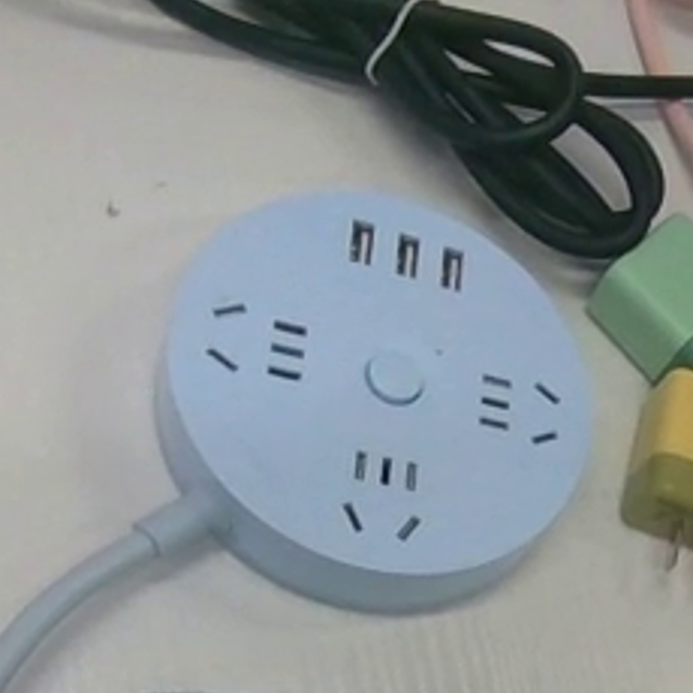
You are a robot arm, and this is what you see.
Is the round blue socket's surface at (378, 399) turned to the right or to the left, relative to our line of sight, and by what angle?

to the right by 14°

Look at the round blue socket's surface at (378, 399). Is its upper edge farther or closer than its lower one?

farther

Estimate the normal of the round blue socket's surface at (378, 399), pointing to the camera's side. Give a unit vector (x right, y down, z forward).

(0.20, -0.47, -0.86)

